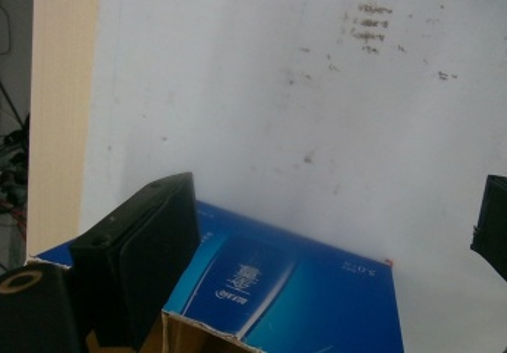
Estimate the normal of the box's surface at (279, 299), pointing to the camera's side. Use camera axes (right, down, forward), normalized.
x=0.22, y=-0.93, z=-0.30
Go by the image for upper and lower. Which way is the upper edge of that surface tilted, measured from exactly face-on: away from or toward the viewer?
away
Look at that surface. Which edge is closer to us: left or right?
left
